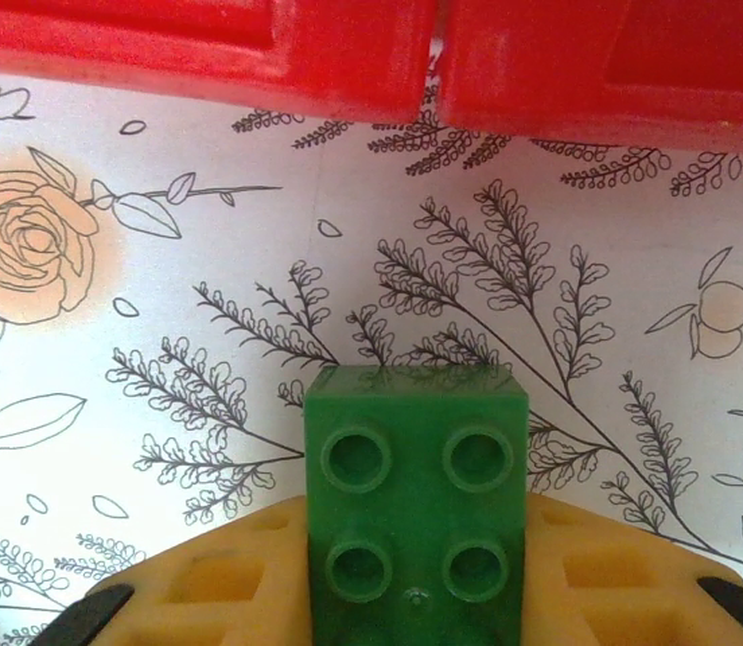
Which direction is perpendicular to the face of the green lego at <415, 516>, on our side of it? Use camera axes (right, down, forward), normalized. [-0.08, 0.13, -0.99]
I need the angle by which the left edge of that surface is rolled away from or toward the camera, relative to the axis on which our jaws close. away from the camera by 1°
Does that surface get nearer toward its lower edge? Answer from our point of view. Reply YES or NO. NO
